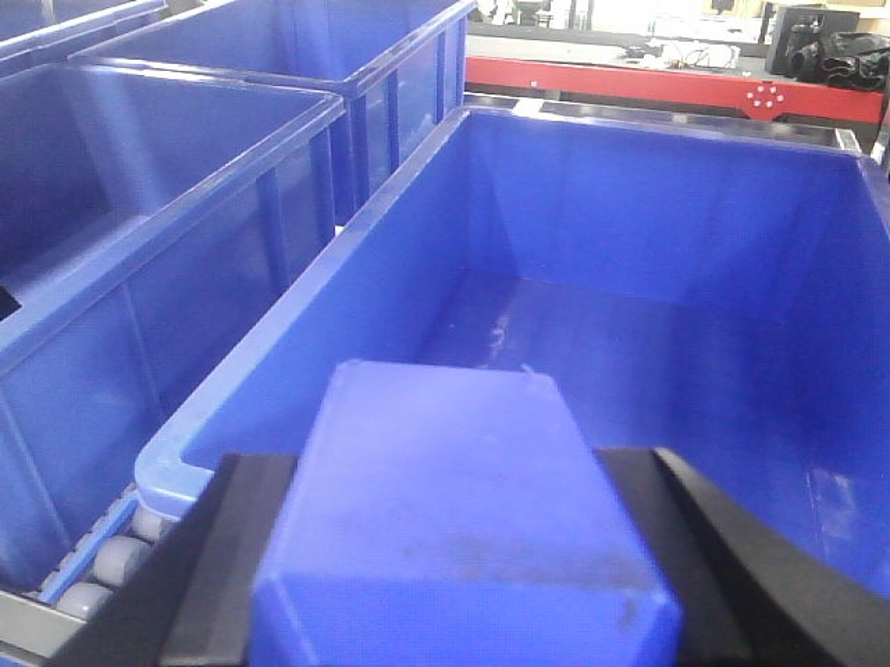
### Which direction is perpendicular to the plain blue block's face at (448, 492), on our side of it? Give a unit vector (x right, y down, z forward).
x=0.06, y=-0.93, z=-0.37

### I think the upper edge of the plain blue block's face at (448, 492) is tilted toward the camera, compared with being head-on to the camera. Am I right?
nope

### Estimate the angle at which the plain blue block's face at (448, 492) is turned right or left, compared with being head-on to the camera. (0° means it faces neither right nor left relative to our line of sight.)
right by 6°

